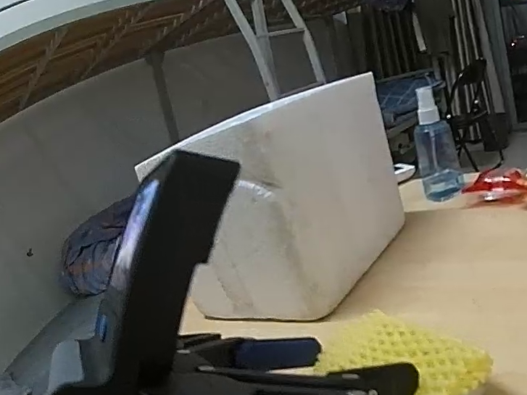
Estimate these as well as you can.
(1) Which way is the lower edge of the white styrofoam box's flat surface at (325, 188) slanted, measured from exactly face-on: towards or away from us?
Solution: towards
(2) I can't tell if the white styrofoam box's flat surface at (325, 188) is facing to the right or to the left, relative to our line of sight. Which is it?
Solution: right
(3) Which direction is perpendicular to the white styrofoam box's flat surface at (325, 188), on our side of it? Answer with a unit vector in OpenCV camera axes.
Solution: [0.68, -0.11, -0.72]
